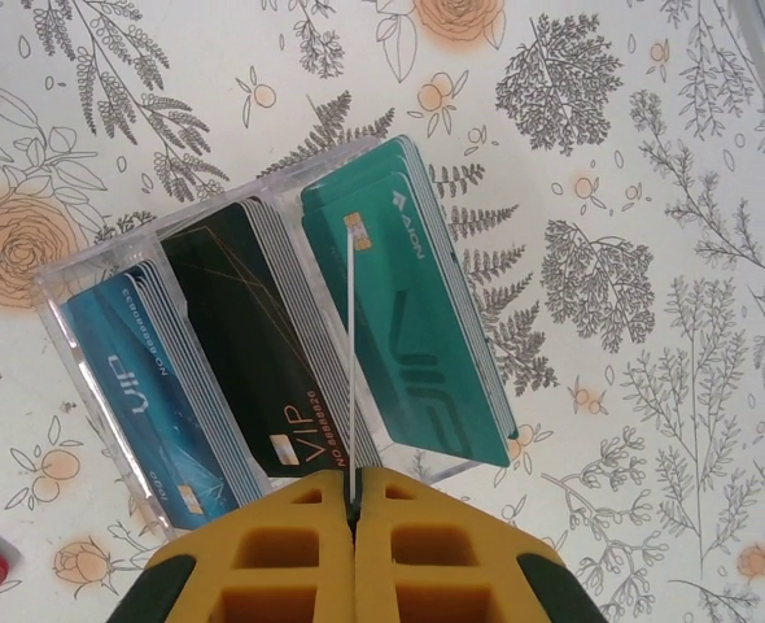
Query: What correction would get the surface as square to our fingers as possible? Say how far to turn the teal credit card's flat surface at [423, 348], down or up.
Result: turn it up by 3 degrees
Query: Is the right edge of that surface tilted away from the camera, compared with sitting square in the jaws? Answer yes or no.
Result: no
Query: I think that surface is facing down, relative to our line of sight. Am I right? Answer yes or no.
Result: yes
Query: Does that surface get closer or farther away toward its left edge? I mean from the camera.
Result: farther away
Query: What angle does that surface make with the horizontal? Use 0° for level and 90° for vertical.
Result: 56 degrees
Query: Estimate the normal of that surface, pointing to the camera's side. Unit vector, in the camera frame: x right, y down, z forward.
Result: (-0.56, 0.40, -0.73)
